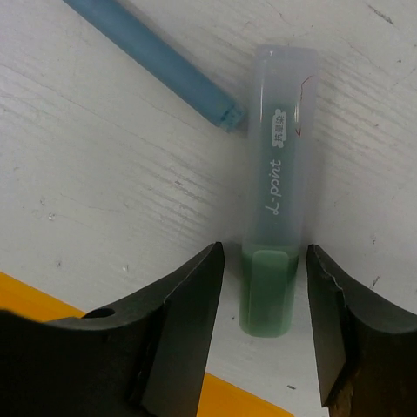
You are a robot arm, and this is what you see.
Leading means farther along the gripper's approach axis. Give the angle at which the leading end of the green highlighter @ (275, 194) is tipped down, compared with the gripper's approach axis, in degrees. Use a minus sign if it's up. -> -53
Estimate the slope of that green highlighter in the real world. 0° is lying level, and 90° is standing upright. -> 6°
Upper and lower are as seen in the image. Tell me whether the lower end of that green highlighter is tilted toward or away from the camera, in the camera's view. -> away
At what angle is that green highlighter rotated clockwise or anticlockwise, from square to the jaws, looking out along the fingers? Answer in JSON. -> {"direction": "clockwise", "degrees": 5}
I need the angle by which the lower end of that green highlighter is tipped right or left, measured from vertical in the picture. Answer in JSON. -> {"direction": "left", "degrees": 5}
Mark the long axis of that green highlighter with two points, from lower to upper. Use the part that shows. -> (264, 336) and (287, 46)
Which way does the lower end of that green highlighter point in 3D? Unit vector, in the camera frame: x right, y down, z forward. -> (-0.03, 0.97, 0.24)
